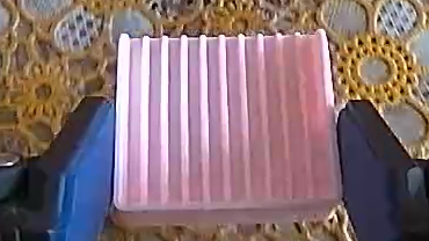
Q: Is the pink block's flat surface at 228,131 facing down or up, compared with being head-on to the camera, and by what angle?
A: 25 degrees up
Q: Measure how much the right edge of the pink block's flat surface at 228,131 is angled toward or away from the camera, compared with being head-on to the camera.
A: 1 degree away from the camera
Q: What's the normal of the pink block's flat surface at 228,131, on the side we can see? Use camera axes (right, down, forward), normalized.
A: x=0.01, y=-0.44, z=-0.90
